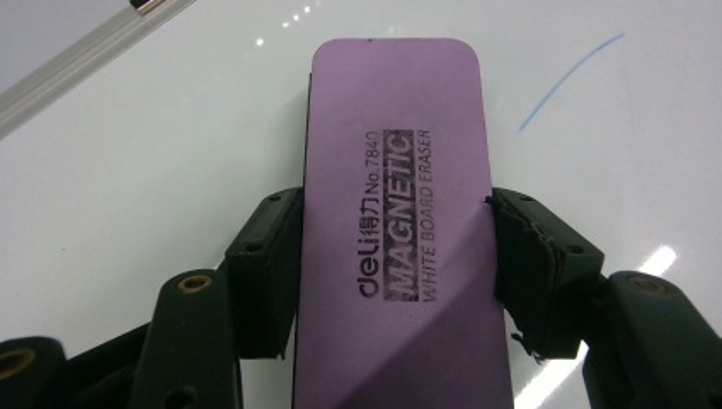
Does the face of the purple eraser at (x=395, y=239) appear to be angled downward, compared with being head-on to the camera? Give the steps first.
Normal (right, down, forward): [-0.01, -0.30, -0.96]
Result: No.
